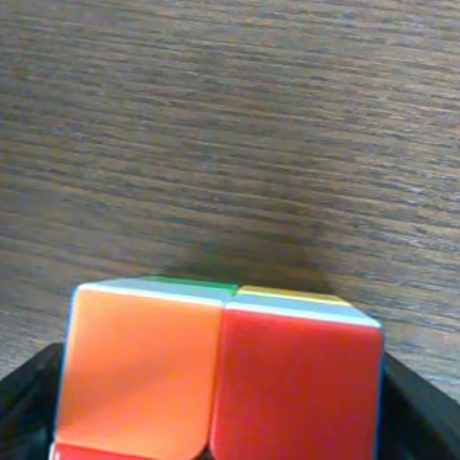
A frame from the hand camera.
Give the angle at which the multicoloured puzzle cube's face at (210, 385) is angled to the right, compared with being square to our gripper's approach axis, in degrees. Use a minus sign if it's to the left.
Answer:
-4
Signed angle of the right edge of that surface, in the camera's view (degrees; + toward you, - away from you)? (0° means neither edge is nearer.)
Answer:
4
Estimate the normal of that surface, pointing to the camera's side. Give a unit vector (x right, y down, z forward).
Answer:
[-0.03, -0.05, -1.00]
